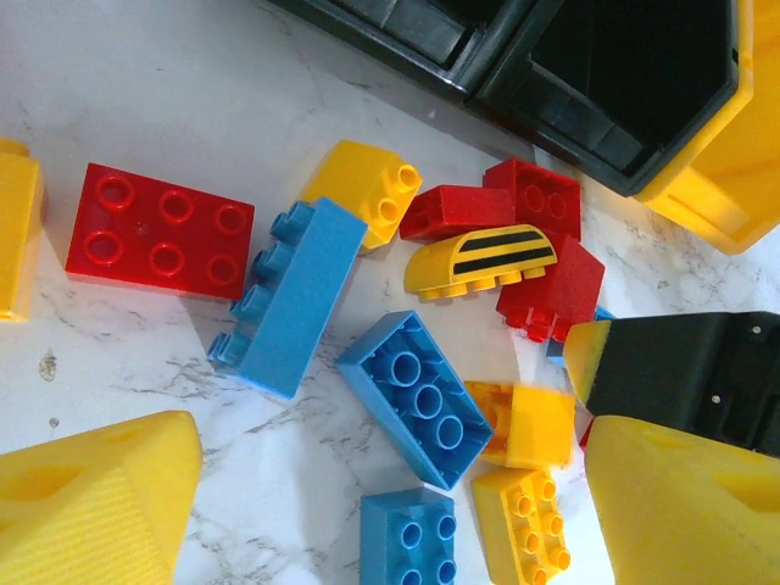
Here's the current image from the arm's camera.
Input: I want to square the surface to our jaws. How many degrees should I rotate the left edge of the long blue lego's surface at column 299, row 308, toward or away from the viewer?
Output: Turn it away from the viewer by 32 degrees
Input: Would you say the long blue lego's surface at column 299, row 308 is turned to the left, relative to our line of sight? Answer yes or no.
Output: No
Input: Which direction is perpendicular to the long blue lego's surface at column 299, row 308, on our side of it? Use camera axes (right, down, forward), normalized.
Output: [0.52, -0.09, -0.85]
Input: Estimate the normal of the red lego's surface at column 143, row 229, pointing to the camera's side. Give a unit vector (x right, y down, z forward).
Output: [0.53, -0.10, -0.84]
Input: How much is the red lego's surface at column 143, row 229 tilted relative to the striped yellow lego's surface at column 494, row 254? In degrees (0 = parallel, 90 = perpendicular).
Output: 1 degree
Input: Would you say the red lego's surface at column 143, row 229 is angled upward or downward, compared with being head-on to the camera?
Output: Up
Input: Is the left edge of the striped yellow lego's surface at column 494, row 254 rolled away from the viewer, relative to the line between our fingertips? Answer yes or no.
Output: No
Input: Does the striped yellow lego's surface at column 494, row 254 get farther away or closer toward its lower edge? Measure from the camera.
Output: Closer
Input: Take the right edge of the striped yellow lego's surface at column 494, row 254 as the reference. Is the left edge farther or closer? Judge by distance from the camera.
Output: Closer
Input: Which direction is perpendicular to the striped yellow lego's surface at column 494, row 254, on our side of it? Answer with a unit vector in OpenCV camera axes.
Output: [0.54, -0.07, -0.84]
